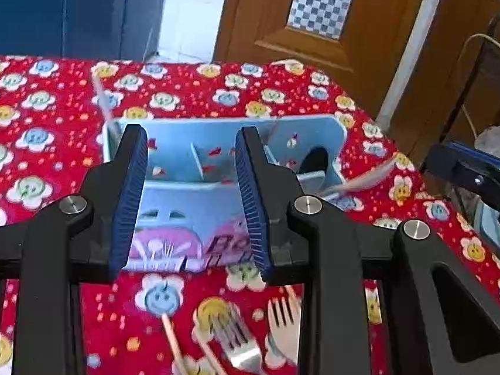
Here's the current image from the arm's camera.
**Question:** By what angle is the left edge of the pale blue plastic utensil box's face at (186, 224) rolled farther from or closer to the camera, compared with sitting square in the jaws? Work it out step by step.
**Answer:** Normal (right, down, forward): x=0.29, y=0.73, z=-0.62
Line between the fingertips: x=0.99, y=-0.03, z=0.16
Result: Closer by 9 degrees

